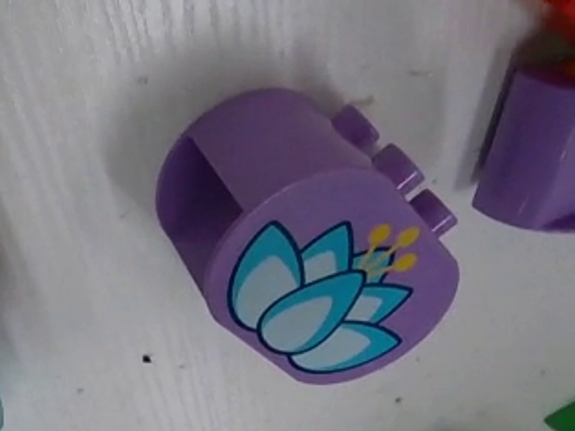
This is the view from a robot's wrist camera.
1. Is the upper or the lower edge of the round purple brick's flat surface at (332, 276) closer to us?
the upper edge
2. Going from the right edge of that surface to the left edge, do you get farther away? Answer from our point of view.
no
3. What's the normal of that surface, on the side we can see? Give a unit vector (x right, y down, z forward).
x=0.43, y=0.54, z=-0.72
